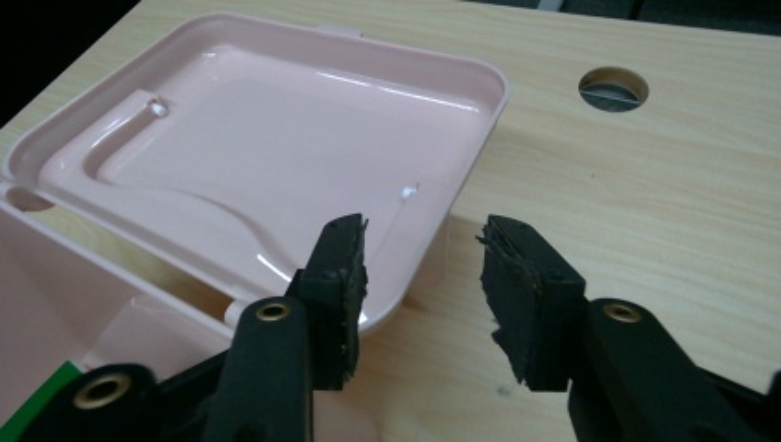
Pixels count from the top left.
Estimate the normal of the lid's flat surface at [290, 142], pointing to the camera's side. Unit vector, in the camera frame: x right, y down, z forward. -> (-0.12, -0.53, -0.84)
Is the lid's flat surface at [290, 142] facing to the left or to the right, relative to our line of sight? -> To the left.
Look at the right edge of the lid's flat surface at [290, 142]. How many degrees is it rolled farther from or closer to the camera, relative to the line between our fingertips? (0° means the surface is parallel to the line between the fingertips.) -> Closer to the camera by 7 deg.
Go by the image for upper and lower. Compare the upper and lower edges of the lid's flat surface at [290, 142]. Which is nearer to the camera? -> The lower edge.
